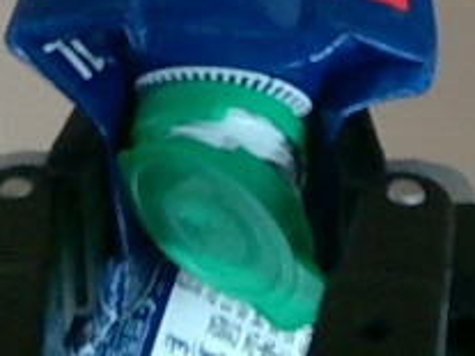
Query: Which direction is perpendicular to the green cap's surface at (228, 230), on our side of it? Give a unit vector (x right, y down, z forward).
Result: x=-0.33, y=0.66, z=-0.67
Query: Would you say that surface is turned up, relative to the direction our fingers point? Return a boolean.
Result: false
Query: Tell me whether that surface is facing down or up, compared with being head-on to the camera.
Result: down
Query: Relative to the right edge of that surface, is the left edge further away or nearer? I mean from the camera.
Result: further away
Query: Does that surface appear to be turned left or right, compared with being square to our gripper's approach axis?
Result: left
